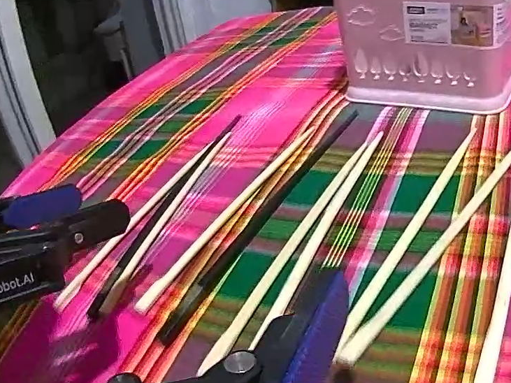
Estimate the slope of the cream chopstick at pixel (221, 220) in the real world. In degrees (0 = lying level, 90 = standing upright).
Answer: 0°
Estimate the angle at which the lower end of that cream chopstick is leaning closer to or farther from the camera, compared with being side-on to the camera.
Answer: 29° closer to the camera
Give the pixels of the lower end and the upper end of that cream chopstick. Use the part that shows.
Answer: (138, 313) and (311, 130)
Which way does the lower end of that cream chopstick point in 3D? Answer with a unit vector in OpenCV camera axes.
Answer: x=-0.60, y=0.59, z=-0.54
